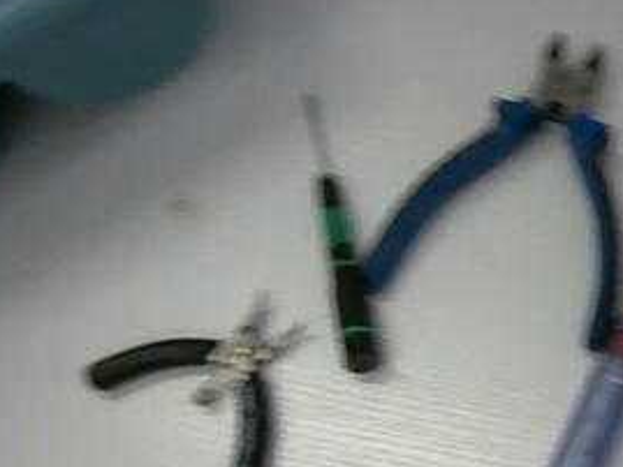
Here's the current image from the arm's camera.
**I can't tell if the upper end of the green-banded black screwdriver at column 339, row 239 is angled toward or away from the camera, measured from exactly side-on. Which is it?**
Away from the camera

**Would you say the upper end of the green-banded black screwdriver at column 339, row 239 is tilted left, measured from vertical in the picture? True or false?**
True

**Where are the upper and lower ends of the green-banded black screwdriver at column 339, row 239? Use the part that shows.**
column 311, row 95 and column 366, row 372

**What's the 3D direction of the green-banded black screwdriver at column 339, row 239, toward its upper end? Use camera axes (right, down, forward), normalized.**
[-0.12, -0.77, 0.63]

